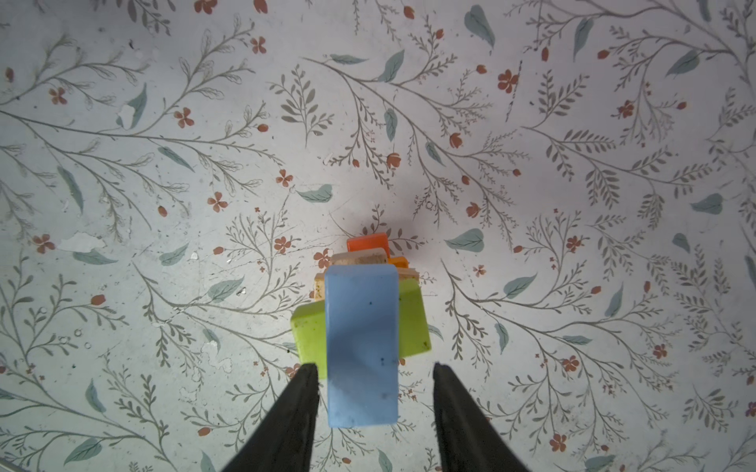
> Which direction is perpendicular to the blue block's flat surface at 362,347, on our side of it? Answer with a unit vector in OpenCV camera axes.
[0.09, 0.12, -0.99]
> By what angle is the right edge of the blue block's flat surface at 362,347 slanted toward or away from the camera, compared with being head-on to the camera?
2° away
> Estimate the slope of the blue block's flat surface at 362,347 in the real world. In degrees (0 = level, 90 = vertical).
1°
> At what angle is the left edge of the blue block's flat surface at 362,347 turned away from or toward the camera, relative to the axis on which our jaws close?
4° toward
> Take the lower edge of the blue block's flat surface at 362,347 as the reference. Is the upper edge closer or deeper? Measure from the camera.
Closer
